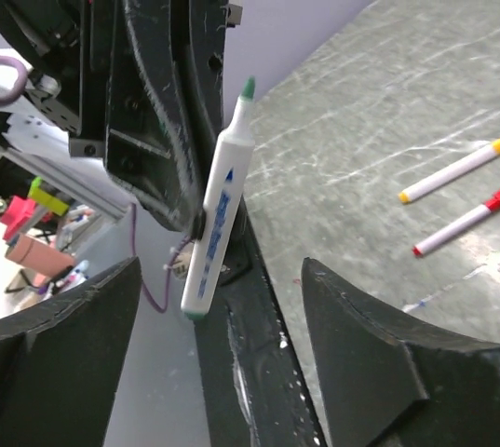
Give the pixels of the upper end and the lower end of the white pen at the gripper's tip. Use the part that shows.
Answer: column 253, row 77 and column 193, row 319
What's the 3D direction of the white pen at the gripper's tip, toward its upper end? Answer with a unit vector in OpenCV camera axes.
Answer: [0.25, -0.84, -0.49]
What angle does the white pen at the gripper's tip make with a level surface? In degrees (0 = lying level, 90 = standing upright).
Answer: 35 degrees.
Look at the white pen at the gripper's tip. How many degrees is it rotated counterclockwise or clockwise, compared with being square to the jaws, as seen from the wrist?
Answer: 14 degrees CW.
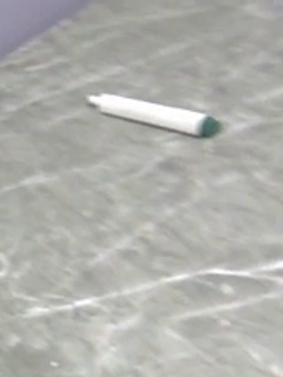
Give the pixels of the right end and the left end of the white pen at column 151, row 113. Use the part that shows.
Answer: column 220, row 129 and column 87, row 98
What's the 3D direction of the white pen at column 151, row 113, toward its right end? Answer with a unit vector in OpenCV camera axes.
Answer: [0.73, 0.32, -0.60]
